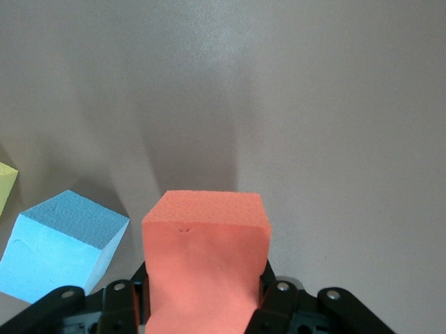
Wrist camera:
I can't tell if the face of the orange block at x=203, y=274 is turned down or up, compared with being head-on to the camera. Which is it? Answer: Down.
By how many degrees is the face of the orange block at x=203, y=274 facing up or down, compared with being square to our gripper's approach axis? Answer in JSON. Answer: {"direction": "down", "degrees": 6}
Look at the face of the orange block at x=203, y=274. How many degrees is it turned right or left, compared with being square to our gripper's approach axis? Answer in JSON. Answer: {"direction": "right", "degrees": 1}
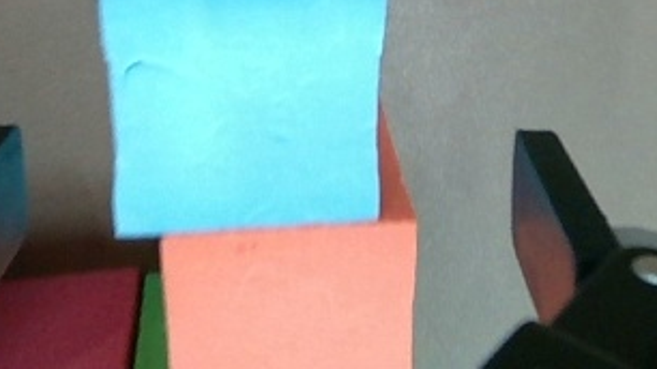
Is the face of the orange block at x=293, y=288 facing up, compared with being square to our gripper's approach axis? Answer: No.
